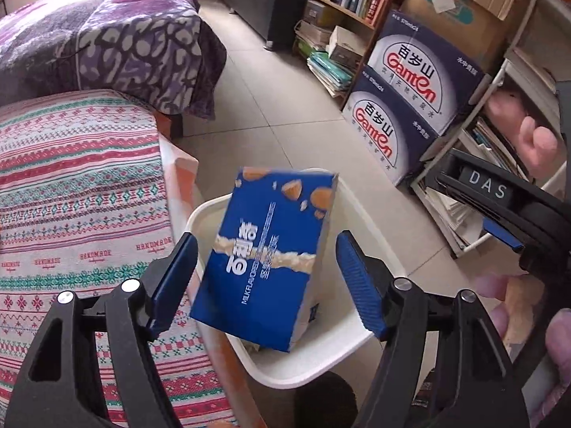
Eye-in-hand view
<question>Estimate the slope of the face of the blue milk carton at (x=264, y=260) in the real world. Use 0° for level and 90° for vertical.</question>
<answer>31°</answer>
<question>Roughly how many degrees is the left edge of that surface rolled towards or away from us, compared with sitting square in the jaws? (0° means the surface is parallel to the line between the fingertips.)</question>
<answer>Away by 20°</answer>
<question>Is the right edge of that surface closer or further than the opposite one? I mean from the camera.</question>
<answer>Closer</answer>
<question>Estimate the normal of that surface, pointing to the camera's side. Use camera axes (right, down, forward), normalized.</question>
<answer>x=-0.25, y=-0.27, z=-0.93</answer>
